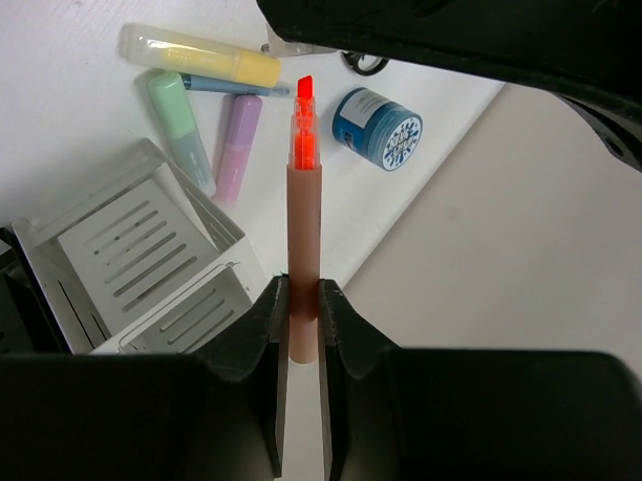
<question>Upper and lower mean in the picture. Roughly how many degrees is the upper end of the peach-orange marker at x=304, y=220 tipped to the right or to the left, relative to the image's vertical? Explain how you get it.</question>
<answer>Ends: upper x=305, y=75; lower x=303, y=363
Result: 0 deg.</answer>
